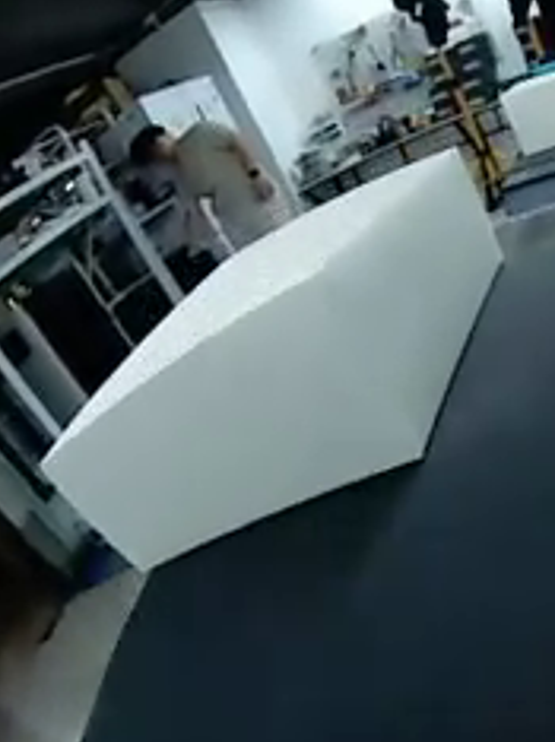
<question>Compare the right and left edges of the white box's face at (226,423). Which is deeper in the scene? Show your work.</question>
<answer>Normal (right, down, forward): [-0.39, 0.45, -0.80]
Result: the left edge</answer>
